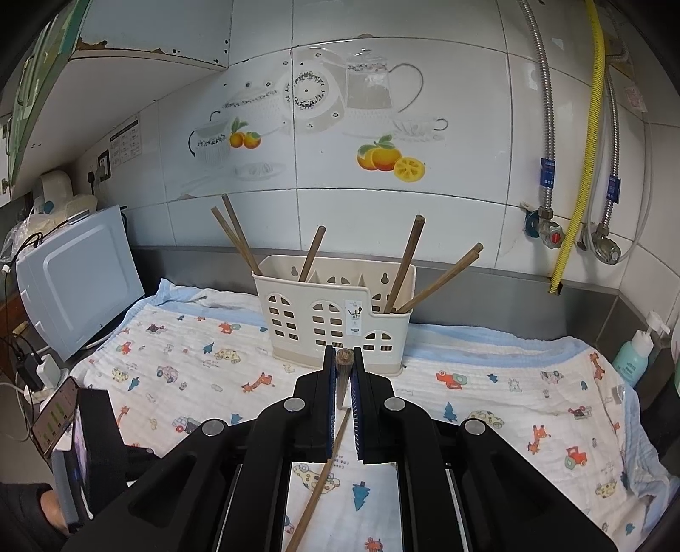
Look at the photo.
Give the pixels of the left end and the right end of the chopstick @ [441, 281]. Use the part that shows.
[397, 314] and [483, 246]
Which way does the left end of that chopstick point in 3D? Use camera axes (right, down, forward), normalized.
x=-0.34, y=0.49, z=0.80
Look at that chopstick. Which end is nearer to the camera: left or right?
The right end.
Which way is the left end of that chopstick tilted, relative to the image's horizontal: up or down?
Down.
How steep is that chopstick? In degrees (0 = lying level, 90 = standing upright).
53°.
